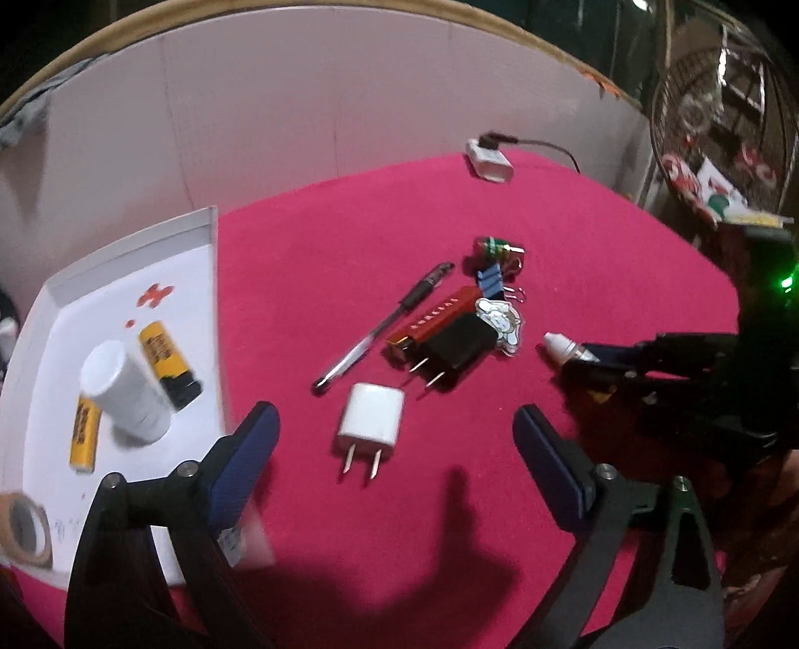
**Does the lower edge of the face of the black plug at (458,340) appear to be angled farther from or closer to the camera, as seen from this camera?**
closer

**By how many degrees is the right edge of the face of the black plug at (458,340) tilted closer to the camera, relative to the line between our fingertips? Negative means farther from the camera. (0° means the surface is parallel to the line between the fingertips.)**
-4

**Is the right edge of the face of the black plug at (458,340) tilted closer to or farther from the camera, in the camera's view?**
farther

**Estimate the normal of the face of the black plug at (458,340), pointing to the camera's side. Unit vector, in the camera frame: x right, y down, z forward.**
x=0.09, y=-0.64, z=-0.76

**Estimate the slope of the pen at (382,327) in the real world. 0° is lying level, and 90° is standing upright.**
1 degree

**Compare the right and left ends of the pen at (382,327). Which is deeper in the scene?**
right

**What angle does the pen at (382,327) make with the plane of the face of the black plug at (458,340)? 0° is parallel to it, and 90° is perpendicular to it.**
2 degrees

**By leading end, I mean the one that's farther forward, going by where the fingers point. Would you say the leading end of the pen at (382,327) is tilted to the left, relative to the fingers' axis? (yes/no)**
no

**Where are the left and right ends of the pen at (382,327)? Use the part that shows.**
(313,392) and (452,262)

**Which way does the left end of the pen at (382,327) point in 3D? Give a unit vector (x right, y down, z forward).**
x=-0.61, y=0.59, z=-0.53

